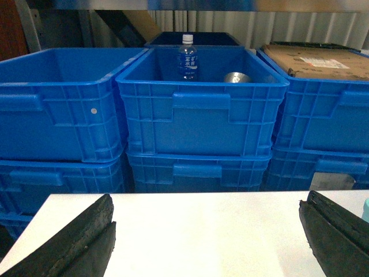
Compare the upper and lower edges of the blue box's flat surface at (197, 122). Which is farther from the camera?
the lower edge

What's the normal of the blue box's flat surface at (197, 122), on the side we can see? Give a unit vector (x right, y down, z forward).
x=-0.04, y=0.54, z=-0.84

